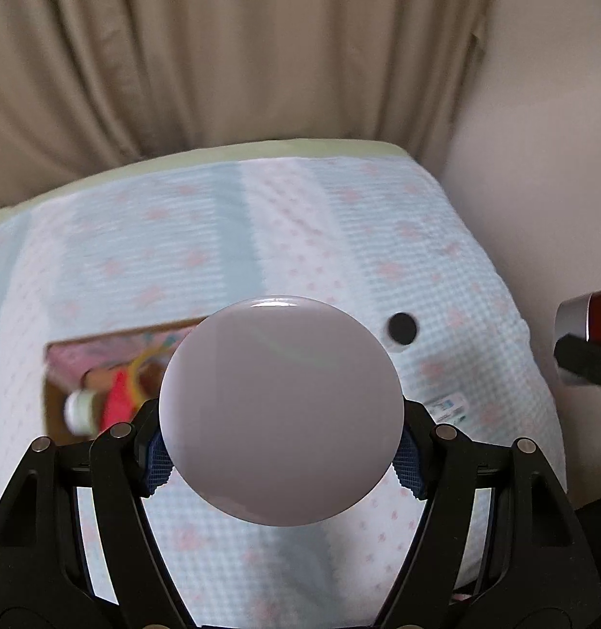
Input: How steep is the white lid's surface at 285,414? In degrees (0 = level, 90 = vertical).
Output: 16°.
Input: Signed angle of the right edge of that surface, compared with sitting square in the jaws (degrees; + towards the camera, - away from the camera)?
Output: 2
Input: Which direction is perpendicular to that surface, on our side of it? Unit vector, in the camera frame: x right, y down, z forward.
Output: [0.03, -0.19, -0.98]
